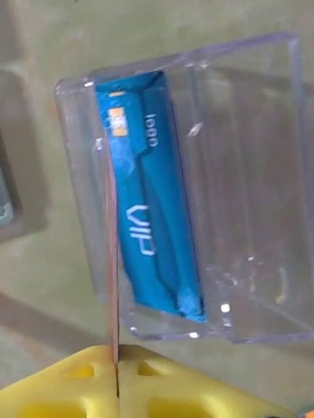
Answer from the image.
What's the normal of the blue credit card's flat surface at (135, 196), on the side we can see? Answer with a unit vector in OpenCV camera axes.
(-0.52, 0.26, -0.81)

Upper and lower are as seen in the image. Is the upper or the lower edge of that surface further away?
lower

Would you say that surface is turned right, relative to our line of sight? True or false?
false

